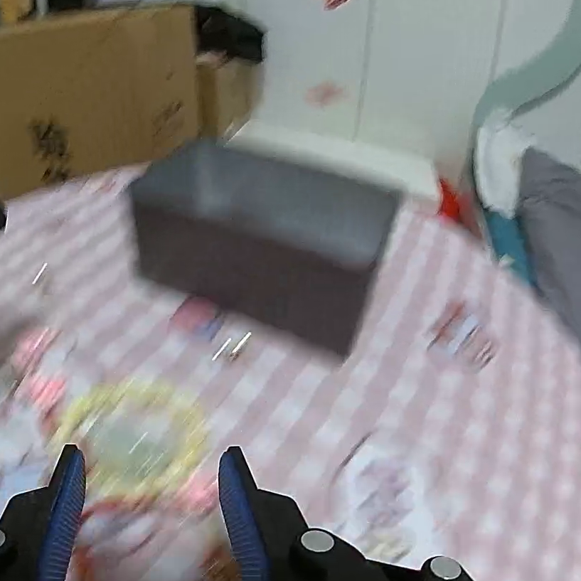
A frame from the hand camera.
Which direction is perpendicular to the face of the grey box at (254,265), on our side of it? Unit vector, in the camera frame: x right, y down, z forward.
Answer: [-0.35, 0.56, -0.75]
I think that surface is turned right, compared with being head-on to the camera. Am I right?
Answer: no
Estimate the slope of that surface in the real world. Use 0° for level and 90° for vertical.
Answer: 90 degrees
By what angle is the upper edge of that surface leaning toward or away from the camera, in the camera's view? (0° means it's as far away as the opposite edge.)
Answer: 35 degrees toward
